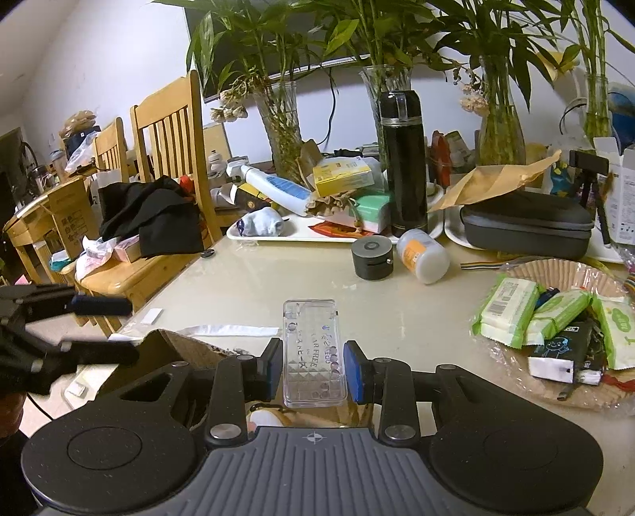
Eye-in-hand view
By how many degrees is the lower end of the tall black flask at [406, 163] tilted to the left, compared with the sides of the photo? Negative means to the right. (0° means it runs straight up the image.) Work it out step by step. Ends: lower [408, 236]; upper [400, 90]
Result: -3
